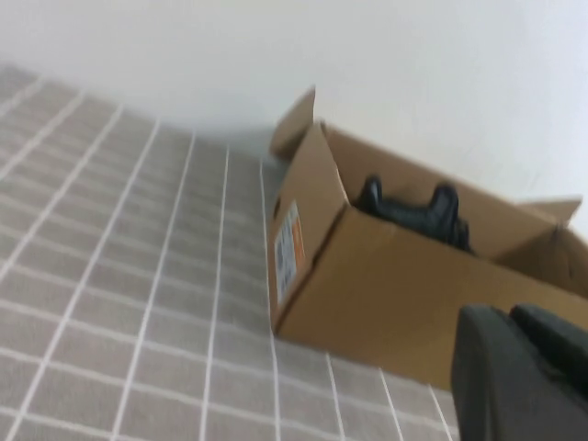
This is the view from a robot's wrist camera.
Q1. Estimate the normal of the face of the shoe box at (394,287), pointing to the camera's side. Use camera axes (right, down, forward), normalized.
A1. [0.04, 0.49, -0.87]

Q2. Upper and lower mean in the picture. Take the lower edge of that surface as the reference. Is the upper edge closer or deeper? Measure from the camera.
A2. Closer

